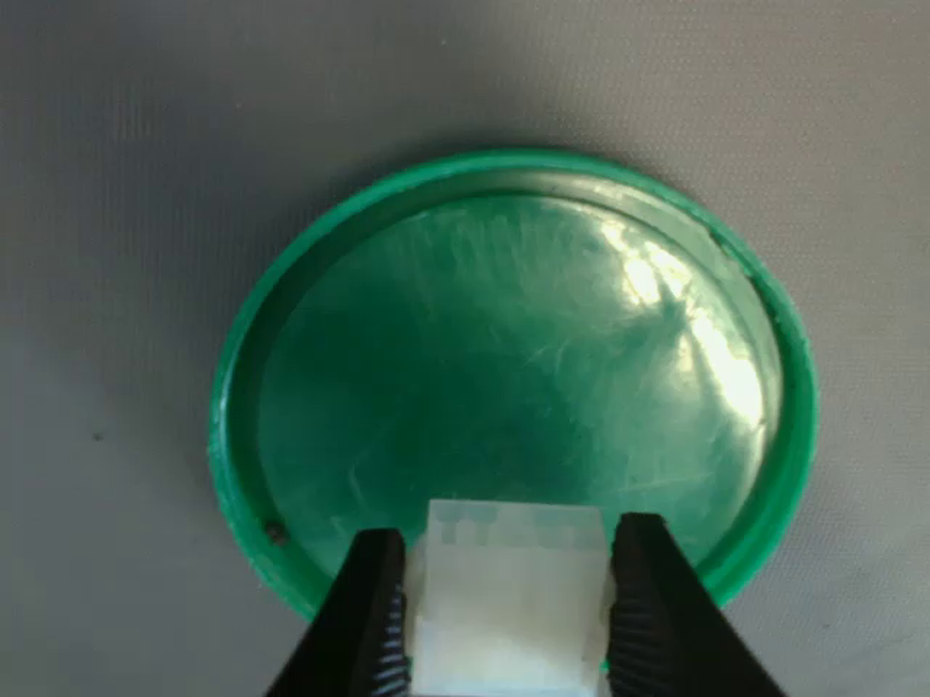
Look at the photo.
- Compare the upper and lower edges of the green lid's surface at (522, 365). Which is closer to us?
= upper
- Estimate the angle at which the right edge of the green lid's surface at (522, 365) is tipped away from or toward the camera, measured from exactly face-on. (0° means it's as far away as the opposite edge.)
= 3° away
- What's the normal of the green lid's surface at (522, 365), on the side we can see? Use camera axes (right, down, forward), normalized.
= [-0.01, 0.38, -0.92]
